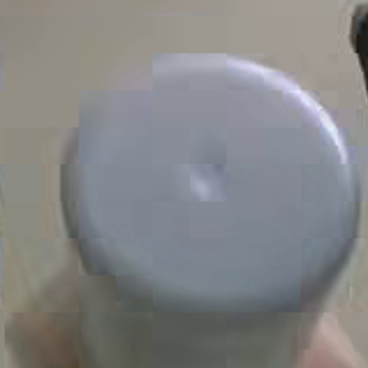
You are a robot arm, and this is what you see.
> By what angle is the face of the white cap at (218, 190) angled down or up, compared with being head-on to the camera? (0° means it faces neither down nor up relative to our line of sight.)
Up by 24 degrees
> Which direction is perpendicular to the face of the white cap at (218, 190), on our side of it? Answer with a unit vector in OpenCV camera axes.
[-0.01, -0.41, -0.91]
